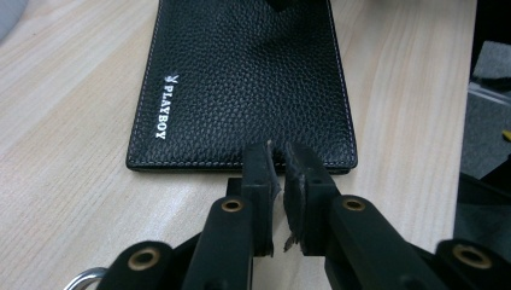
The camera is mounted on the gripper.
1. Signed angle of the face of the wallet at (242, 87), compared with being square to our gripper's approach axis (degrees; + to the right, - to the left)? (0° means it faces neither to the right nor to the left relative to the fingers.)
6
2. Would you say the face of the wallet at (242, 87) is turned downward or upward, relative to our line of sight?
up
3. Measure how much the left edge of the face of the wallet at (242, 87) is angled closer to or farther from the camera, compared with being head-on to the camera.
closer by 2 degrees
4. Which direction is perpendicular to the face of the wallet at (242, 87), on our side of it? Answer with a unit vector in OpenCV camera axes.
(0.07, -0.41, -0.91)
